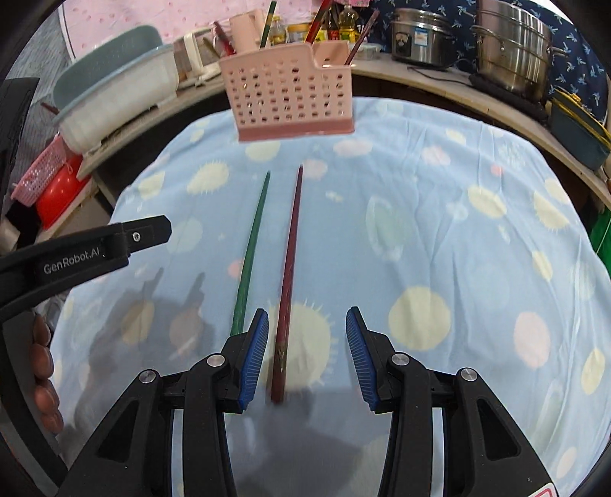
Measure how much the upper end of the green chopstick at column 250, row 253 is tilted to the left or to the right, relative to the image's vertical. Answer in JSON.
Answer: {"direction": "right", "degrees": 11}
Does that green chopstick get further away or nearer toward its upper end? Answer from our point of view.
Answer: further away
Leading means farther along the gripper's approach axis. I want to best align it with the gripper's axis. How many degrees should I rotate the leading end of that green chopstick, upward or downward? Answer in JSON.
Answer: {"turn": "down", "degrees": 39}
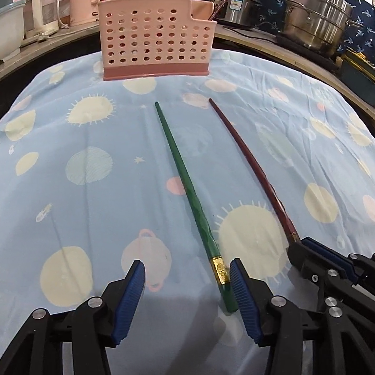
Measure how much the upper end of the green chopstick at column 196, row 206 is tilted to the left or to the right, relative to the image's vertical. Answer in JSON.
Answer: {"direction": "left", "degrees": 21}
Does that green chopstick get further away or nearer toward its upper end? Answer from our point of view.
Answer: further away
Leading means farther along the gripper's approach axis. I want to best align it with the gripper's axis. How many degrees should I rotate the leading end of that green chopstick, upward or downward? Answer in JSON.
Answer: {"turn": "down", "degrees": 45}
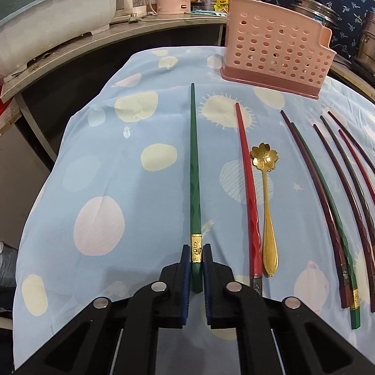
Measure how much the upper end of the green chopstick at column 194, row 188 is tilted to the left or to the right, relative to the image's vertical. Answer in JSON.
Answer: {"direction": "left", "degrees": 1}
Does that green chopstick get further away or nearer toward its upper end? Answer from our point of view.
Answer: further away
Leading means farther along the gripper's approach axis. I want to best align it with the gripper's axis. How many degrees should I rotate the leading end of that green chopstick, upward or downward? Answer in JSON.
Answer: {"turn": "down", "degrees": 46}
